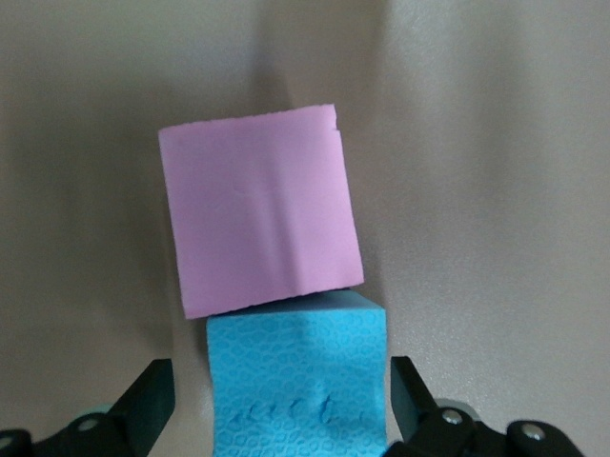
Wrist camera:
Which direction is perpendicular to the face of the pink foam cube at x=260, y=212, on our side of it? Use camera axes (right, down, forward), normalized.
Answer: [0.02, -0.06, -1.00]
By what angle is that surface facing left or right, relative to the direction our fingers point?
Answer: right by 1 degree
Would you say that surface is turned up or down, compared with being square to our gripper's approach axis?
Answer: up
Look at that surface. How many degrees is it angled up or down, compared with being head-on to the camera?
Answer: up by 6 degrees
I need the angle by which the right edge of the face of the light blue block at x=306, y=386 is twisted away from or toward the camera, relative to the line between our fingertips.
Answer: 0 degrees
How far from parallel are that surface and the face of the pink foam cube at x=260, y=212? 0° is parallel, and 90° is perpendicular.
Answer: 1 degree
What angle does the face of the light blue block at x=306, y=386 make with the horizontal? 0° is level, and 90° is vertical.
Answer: 2 degrees
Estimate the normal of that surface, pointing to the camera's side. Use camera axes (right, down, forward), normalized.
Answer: [0.01, -0.04, -1.00]
